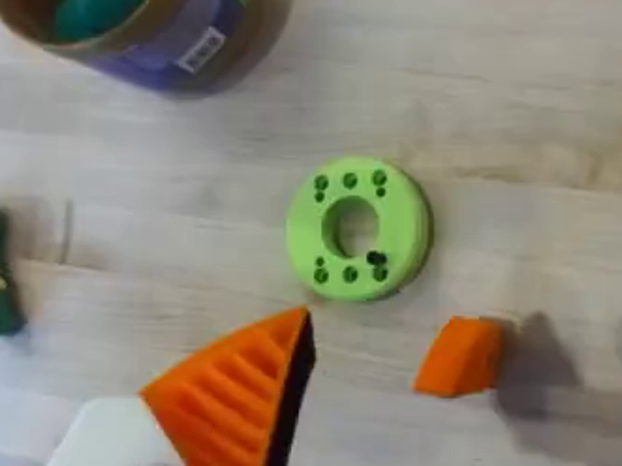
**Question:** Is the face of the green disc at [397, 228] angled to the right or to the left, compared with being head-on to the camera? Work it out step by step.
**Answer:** Normal (right, down, forward): x=-0.47, y=-0.17, z=-0.87
Result: Left.

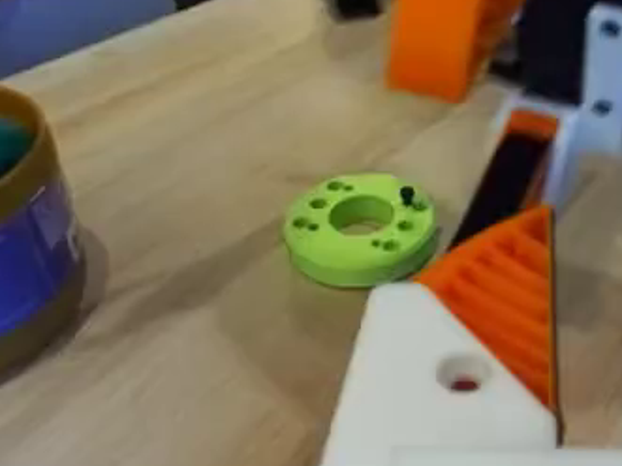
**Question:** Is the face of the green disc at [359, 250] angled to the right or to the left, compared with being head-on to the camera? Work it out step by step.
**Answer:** Normal (right, down, forward): x=-0.15, y=-0.75, z=-0.64
Result: Left.

